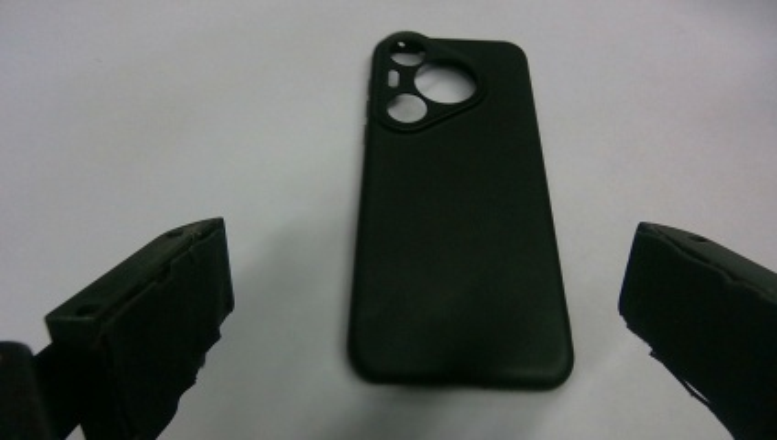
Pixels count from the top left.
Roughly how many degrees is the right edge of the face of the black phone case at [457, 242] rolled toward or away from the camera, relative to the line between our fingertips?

away by 1 deg

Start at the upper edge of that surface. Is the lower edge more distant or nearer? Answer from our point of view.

nearer

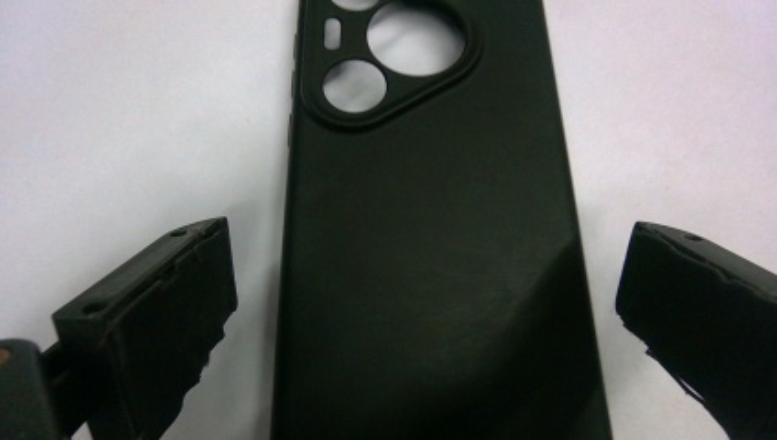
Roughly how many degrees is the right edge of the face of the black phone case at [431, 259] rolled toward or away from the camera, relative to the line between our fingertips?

away by 2 deg

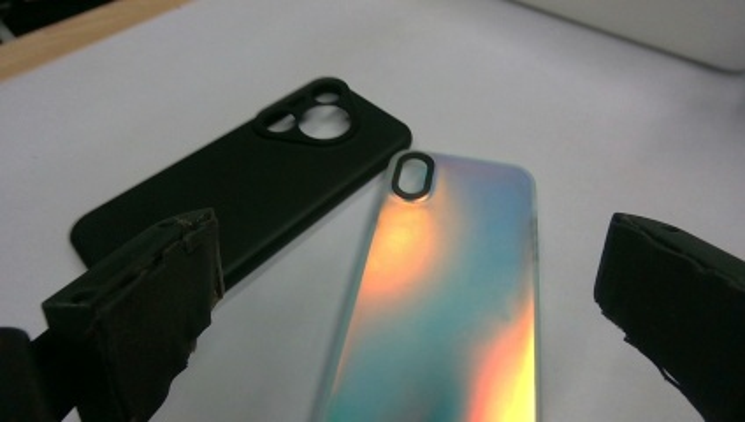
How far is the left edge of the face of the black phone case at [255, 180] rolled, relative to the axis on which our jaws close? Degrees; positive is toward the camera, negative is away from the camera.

1

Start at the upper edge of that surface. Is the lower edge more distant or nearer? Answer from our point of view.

nearer

